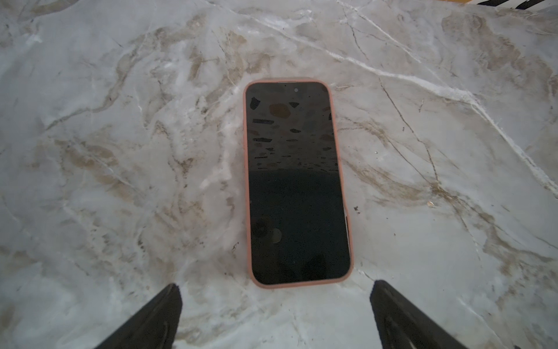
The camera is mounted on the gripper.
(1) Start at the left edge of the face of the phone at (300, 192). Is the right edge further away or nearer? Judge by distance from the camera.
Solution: Further away.
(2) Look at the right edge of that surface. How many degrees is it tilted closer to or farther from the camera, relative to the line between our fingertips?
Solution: 3° farther.
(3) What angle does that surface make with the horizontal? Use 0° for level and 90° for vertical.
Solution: 1°.
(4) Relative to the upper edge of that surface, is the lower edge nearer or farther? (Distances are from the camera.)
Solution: Nearer.
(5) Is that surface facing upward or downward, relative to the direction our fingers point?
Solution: Up.
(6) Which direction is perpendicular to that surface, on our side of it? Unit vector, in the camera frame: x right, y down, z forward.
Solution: x=0.08, y=-0.26, z=-0.96
